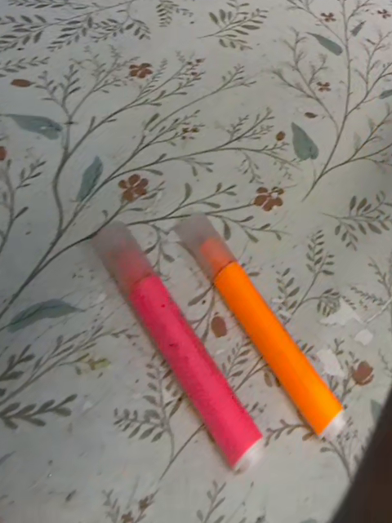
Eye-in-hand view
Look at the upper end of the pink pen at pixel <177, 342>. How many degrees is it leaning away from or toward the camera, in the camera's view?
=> 18° away.
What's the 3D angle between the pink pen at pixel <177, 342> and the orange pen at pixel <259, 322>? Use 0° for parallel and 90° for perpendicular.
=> 0°.
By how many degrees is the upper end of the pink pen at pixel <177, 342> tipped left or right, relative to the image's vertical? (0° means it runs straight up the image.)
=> 32° left.
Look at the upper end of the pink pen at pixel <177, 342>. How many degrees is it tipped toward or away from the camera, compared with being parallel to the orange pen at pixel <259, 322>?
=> 0°.
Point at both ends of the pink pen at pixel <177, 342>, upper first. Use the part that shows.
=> <104, 227> and <254, 462>
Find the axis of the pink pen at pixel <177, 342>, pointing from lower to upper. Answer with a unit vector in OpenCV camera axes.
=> [-0.55, -0.75, 0.37]
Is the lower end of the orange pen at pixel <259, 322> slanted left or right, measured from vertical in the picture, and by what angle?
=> 35° right.
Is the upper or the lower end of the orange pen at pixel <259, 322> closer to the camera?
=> Lower.
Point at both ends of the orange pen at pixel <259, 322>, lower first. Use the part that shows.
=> <337, 433> and <185, 216>
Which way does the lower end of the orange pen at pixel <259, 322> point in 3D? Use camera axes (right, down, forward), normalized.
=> [0.55, 0.75, -0.37]
